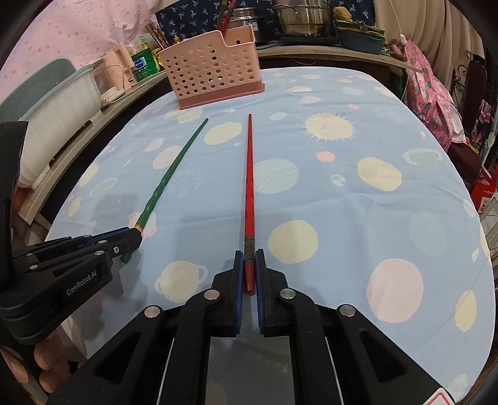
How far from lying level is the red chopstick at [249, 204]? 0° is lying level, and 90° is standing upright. 2°.
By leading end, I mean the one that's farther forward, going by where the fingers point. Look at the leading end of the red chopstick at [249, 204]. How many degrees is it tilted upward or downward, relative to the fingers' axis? 36° up.
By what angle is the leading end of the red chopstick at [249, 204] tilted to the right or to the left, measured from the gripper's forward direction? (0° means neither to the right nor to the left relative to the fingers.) 0°.
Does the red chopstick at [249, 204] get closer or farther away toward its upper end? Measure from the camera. Farther away.
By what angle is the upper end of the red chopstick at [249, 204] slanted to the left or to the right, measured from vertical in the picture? 0°.
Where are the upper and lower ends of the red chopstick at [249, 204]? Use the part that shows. [249, 113] and [249, 295]
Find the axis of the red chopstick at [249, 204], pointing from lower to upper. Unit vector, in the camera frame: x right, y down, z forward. (0.00, -0.75, 0.66)
